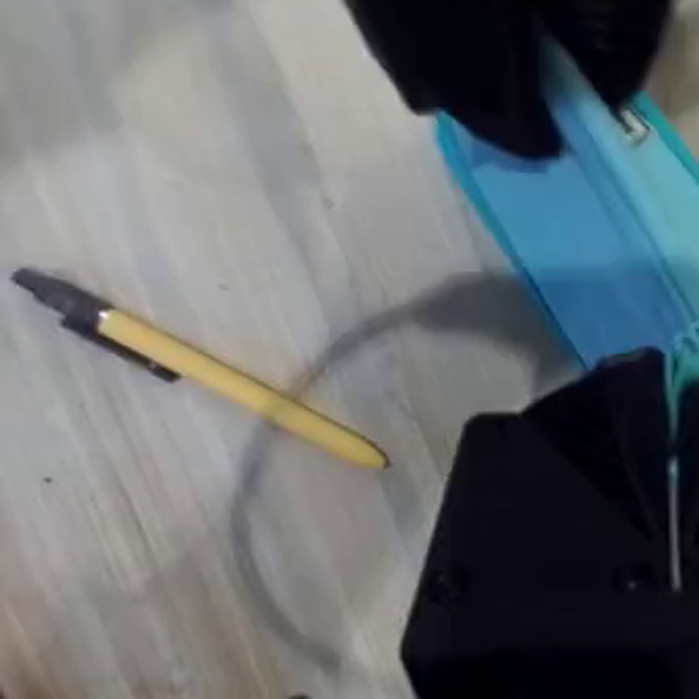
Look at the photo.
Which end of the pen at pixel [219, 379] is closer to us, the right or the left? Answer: right
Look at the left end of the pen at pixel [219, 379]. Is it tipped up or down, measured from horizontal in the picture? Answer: up
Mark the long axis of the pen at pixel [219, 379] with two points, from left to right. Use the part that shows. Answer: [11, 276] and [388, 463]
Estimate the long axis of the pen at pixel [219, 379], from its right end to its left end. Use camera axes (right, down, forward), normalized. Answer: [-0.86, -0.49, 0.16]
